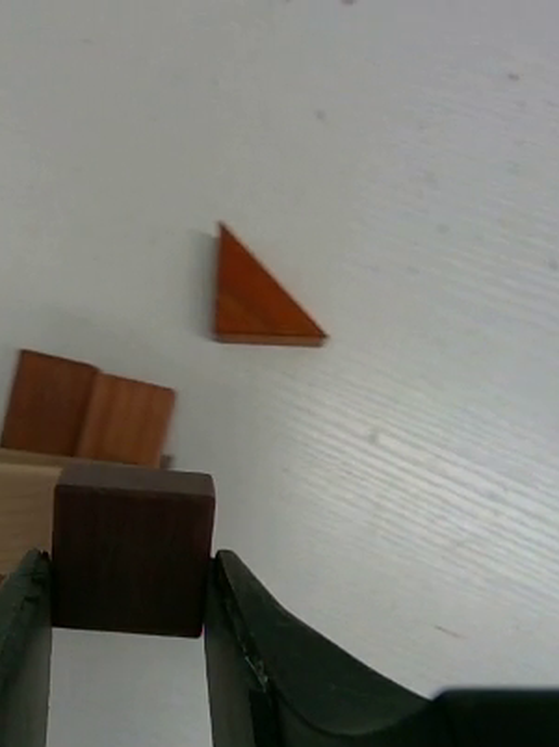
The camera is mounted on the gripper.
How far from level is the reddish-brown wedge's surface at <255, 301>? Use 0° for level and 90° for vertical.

2 degrees

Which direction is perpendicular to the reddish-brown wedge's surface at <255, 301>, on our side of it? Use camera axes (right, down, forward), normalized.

(0.01, -0.05, -1.00)

